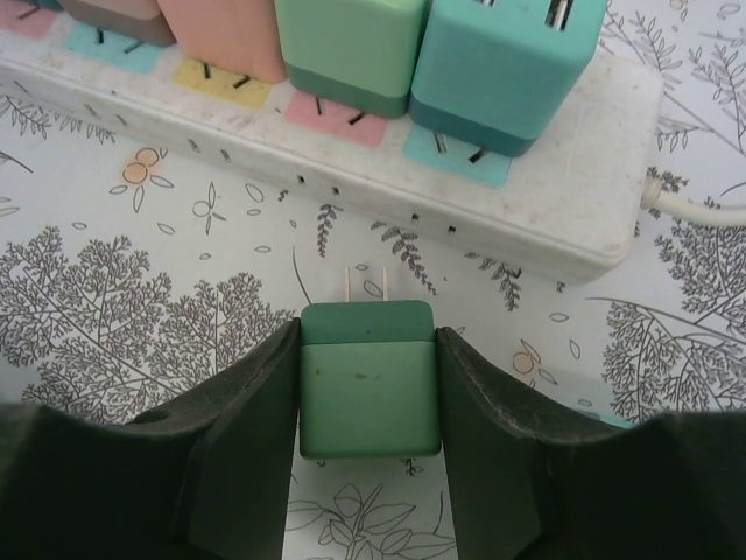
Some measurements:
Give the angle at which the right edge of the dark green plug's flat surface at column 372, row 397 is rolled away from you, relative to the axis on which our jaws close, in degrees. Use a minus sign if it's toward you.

1

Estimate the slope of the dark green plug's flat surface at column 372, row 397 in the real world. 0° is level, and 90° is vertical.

1°

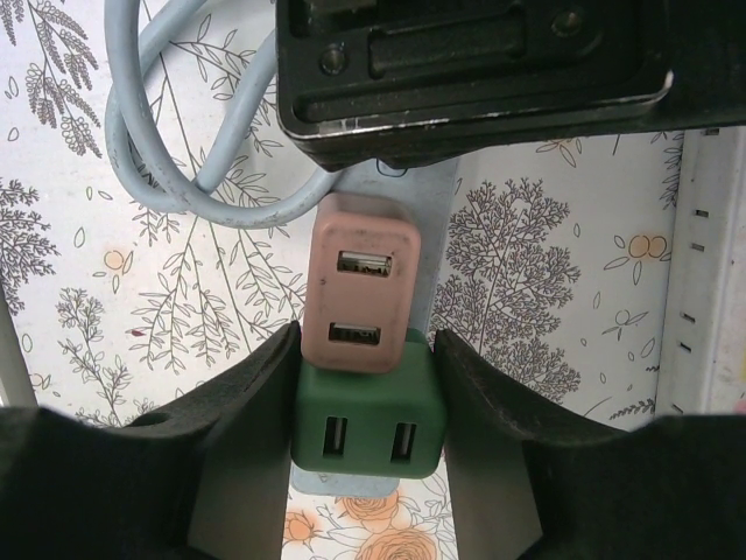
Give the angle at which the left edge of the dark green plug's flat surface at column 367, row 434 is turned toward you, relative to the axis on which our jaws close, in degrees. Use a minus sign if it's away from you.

3

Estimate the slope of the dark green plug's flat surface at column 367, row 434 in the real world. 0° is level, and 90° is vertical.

1°

